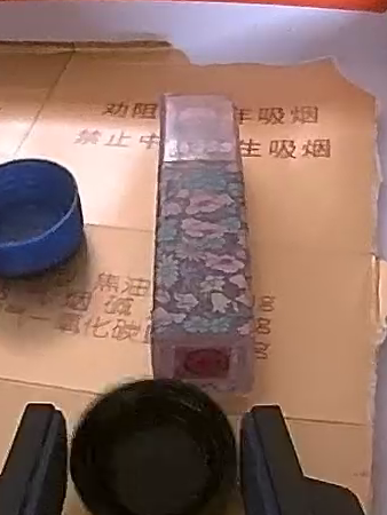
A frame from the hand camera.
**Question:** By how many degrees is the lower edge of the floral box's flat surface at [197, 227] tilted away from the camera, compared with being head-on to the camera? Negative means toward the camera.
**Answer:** -46

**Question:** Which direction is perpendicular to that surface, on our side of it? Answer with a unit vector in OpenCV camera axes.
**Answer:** (-0.08, -0.68, -0.73)

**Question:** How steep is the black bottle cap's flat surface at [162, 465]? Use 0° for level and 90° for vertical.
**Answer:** 32°

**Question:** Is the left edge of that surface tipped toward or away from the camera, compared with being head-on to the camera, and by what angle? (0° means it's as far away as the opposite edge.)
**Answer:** away by 7°

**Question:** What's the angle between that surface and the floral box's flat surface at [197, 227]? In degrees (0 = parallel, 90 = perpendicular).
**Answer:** 34°

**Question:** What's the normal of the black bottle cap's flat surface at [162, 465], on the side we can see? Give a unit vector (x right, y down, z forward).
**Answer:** (-0.08, -0.16, -0.98)

